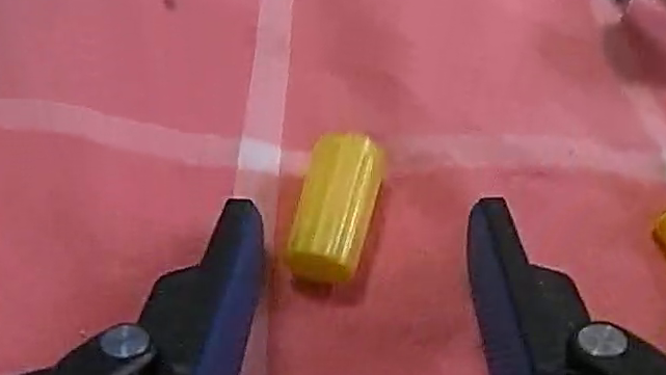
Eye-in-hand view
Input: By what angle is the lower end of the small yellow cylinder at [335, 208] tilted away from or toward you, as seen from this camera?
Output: 27° toward me.
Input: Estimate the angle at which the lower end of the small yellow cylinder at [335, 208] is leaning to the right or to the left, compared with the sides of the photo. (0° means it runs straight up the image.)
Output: 14° to the left.
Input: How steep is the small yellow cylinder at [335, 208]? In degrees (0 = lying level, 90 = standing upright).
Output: 8°.
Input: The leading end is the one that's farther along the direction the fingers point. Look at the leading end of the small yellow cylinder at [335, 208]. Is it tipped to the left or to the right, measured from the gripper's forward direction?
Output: To the right.
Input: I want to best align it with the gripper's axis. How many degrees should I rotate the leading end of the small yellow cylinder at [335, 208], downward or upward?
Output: Turn it 34° downward.
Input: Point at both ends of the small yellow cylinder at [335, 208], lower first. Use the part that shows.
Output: [316, 283] and [354, 132]
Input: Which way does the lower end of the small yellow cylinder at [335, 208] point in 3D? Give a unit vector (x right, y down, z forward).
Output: (-0.22, 0.85, -0.47)
